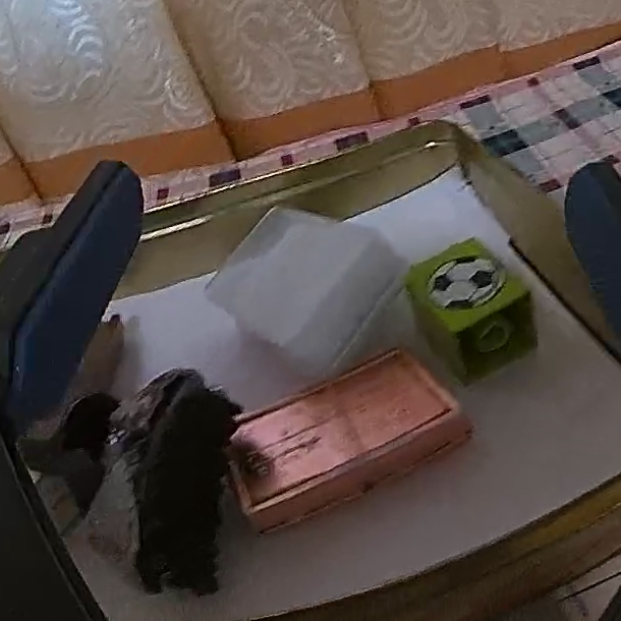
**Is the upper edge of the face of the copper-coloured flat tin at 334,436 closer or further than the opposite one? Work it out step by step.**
Normal (right, down, forward): x=-0.25, y=-0.73, z=-0.64
Result: Further.

